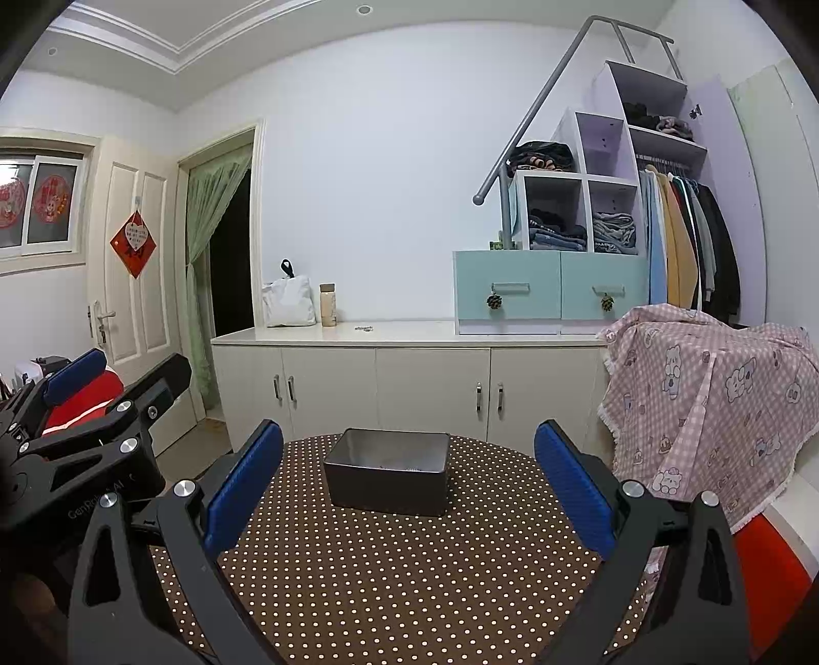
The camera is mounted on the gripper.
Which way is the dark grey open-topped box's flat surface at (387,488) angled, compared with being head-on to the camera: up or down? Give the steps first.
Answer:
Normal (right, down, forward): x=-0.15, y=0.18, z=-0.97
Result: down
